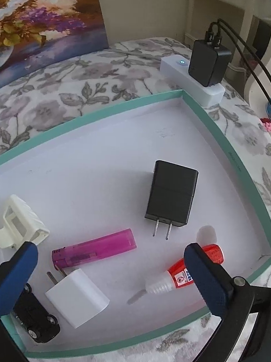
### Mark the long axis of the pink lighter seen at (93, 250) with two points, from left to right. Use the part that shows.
(52, 260) and (133, 238)

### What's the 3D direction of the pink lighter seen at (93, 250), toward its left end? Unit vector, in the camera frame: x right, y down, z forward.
(-0.94, 0.30, -0.15)

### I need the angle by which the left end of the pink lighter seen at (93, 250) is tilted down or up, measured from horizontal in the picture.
16 degrees down

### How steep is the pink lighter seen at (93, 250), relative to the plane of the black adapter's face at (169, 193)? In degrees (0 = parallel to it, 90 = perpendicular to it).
2 degrees

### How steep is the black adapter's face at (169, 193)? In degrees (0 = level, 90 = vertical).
6 degrees

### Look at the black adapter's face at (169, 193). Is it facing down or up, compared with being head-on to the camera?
Up

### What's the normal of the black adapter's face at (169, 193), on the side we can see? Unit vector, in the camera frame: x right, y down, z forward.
(0.02, -0.29, -0.96)

